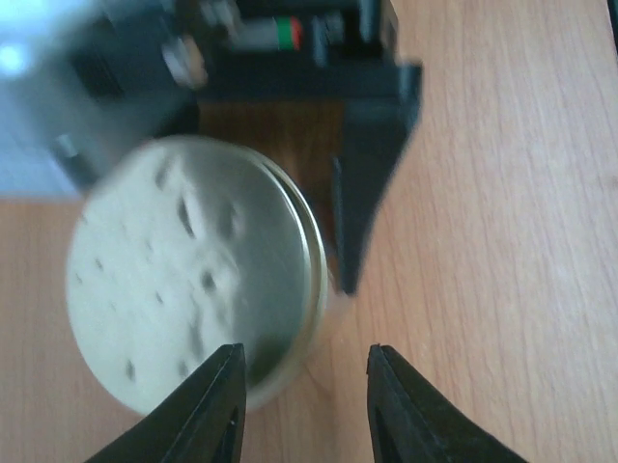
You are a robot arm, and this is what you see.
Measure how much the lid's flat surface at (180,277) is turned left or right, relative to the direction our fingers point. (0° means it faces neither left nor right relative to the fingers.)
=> 17° left
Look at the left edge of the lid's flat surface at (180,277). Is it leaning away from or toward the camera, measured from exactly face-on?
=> Away from the camera
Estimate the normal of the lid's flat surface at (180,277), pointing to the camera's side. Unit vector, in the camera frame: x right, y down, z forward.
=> (-0.24, -0.17, -0.96)
